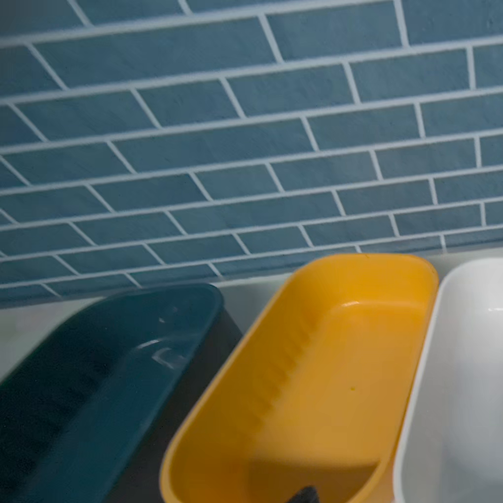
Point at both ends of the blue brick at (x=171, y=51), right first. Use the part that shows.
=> (x=265, y=36) and (x=54, y=70)
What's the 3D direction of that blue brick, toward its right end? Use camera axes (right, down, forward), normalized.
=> x=0.81, y=-0.18, z=-0.55
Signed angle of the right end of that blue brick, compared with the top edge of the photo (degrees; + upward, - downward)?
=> 9
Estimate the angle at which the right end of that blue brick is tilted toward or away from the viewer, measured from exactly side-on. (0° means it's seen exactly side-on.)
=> toward by 34 deg
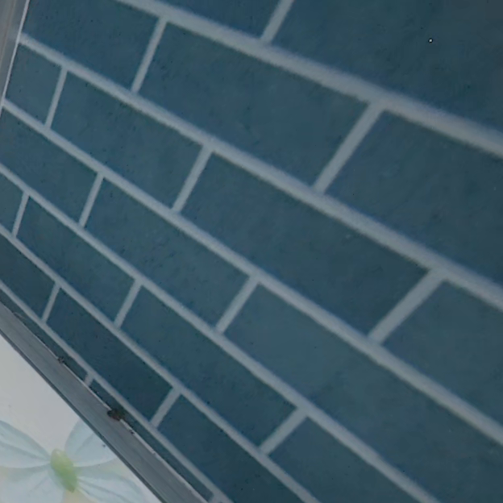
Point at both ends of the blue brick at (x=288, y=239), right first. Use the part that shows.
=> (x=395, y=310) and (x=193, y=177)
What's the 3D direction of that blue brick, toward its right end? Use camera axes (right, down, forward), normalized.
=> x=0.69, y=0.61, z=-0.39
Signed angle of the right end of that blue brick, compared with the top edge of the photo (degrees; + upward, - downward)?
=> -33
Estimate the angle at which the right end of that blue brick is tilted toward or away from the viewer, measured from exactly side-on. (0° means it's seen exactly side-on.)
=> toward by 22 deg
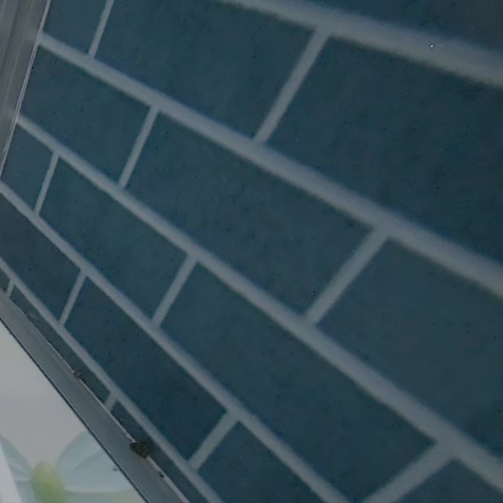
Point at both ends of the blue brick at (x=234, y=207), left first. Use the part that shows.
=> (x=137, y=143) and (x=340, y=279)
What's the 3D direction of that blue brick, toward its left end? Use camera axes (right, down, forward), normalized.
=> x=-0.63, y=-0.56, z=0.54
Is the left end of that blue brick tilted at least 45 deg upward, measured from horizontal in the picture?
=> no
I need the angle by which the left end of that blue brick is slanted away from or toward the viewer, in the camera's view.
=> away by 37 deg
